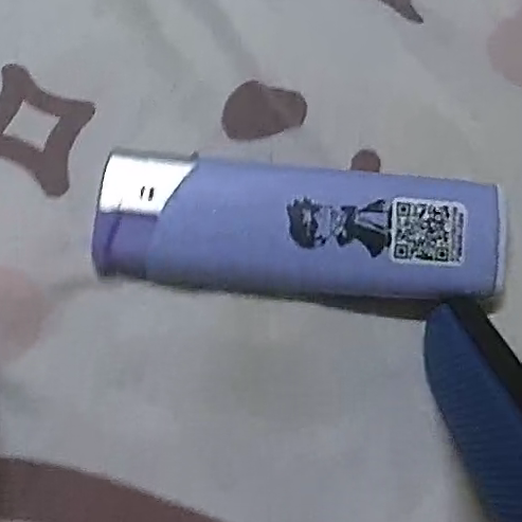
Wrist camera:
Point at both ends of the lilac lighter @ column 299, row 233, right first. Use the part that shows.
column 504, row 249 and column 95, row 211

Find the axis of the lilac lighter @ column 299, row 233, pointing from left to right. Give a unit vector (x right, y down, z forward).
(0.99, 0.10, 0.00)

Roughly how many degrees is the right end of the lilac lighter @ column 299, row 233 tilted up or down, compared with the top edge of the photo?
Down by 5 deg

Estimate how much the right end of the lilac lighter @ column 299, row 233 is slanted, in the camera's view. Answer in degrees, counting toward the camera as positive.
-3

